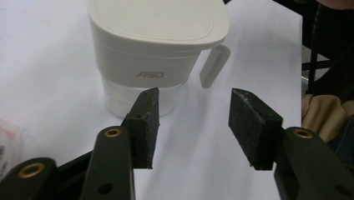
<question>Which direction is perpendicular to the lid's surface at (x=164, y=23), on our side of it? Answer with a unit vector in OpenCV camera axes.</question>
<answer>[0.23, -0.42, -0.88]</answer>
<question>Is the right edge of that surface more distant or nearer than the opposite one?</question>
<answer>more distant</answer>
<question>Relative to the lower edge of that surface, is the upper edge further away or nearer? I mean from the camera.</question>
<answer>further away</answer>
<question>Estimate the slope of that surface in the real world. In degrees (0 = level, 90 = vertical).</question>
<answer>2°</answer>
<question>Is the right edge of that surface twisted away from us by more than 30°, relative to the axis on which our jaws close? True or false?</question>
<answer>false</answer>
